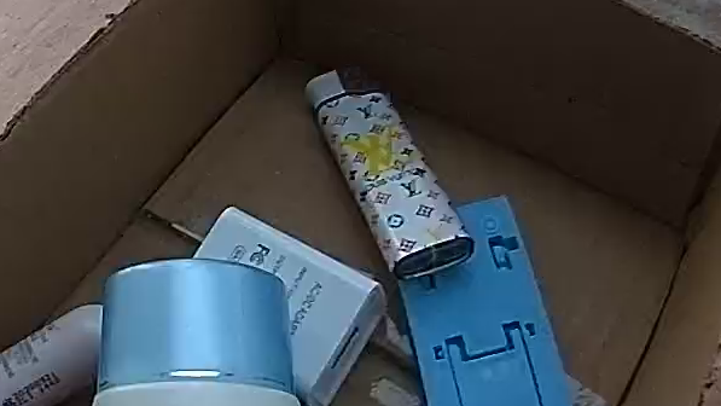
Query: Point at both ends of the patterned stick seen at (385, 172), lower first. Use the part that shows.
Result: (440, 274) and (326, 71)
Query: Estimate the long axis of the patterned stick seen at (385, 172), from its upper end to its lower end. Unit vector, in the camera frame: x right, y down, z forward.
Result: (0.33, 0.66, -0.68)
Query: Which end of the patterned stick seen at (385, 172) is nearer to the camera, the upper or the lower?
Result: The lower end
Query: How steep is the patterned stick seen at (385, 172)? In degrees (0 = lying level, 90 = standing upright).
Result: 10°
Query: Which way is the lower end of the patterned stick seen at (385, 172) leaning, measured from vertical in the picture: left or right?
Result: Right
